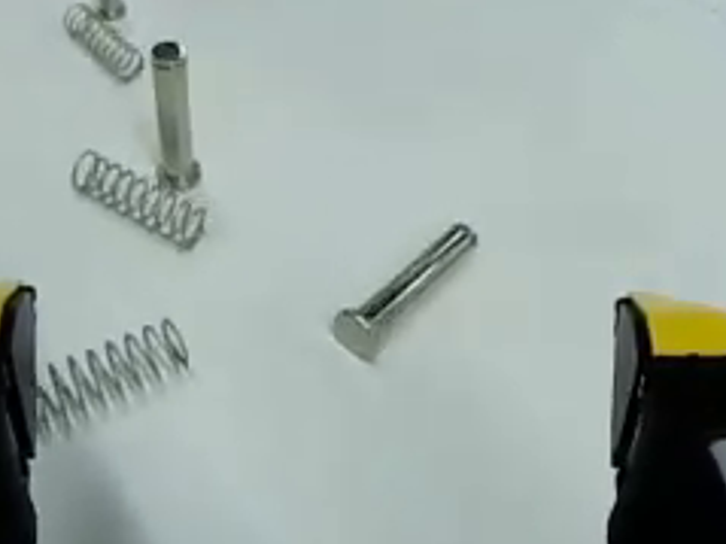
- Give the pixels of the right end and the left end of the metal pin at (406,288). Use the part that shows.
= (468,228) and (342,345)
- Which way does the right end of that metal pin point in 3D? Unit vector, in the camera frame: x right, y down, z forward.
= (0.65, -0.56, 0.51)
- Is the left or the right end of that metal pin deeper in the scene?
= Right.
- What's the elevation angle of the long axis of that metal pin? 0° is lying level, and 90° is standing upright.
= 1°.
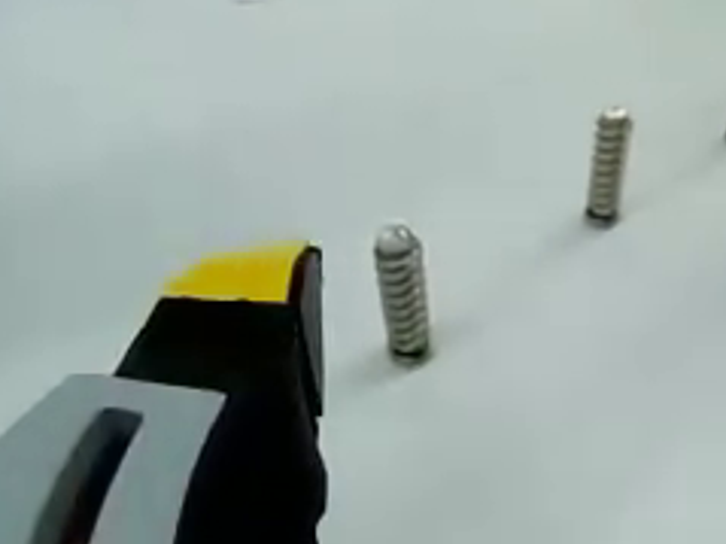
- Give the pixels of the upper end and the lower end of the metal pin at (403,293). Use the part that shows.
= (396,226) and (411,360)
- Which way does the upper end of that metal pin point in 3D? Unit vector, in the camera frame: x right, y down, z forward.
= (-0.08, -0.70, -0.71)
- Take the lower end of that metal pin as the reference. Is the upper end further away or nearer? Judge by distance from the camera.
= Nearer.
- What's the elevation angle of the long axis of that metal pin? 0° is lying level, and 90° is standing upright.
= 88°.
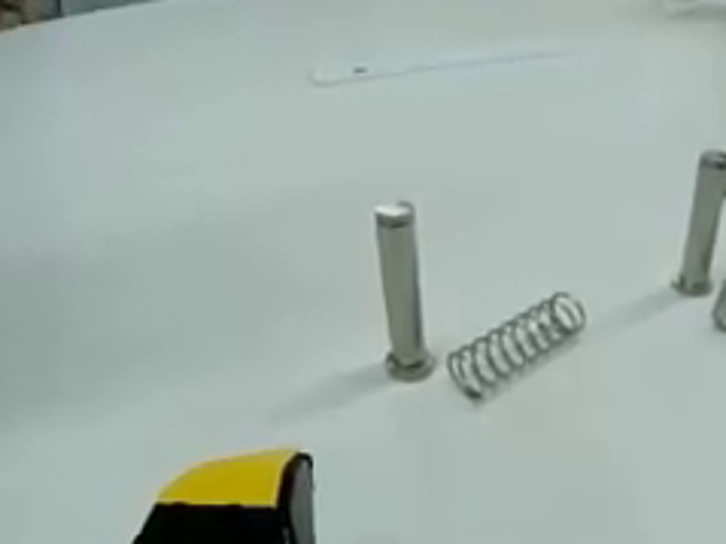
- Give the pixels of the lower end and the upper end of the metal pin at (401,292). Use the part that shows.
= (412,379) and (394,204)
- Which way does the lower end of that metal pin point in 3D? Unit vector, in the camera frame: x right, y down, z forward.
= (0.09, 0.83, 0.54)
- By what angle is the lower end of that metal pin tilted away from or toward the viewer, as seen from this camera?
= 36° away.
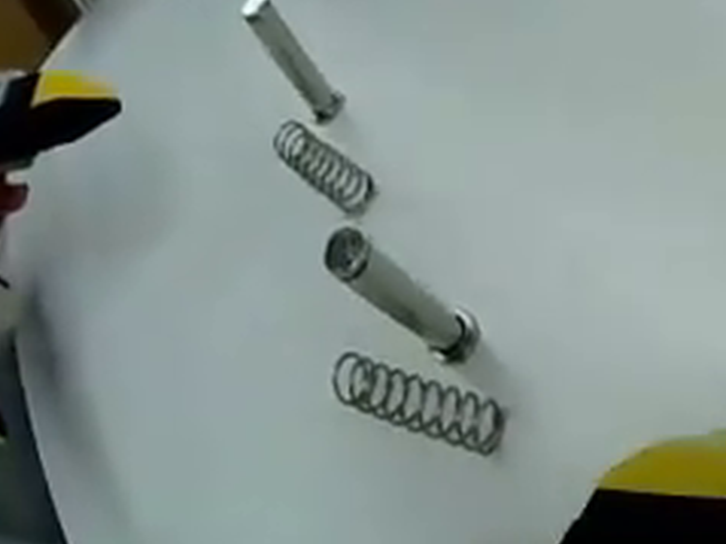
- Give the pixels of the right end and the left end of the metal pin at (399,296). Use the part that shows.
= (473,349) and (329,238)
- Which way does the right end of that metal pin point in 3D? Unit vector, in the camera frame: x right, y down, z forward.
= (0.54, 0.39, 0.74)
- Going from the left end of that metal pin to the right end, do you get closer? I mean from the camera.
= Nope.
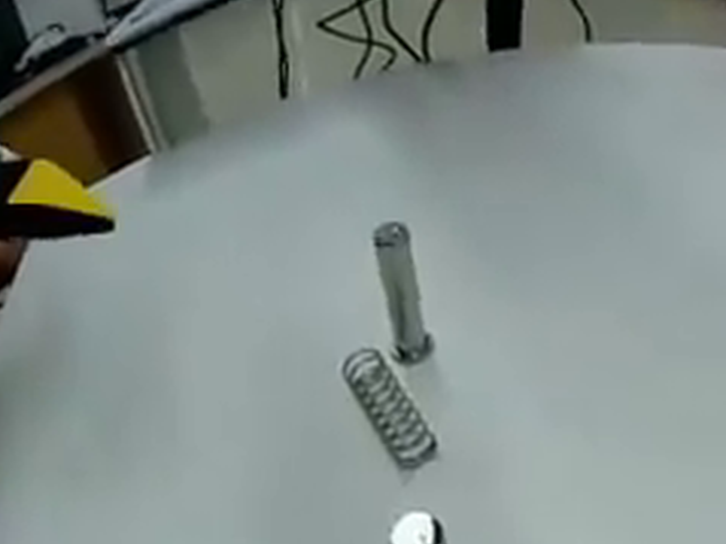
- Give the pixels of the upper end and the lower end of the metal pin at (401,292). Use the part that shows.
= (387,223) and (415,362)
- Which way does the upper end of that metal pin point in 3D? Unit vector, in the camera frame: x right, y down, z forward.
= (-0.21, -0.78, -0.58)
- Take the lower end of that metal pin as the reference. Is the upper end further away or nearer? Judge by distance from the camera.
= Nearer.
